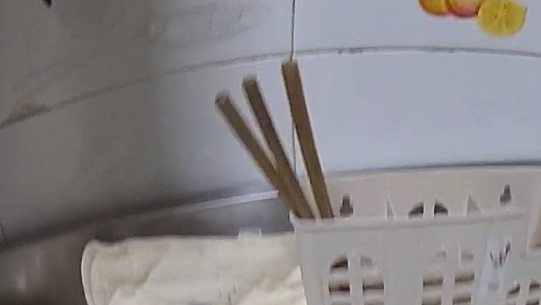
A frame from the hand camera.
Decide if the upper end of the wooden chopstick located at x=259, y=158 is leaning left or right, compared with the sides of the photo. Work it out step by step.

Ends: upper x=218, y=94; lower x=303, y=220
Result: left

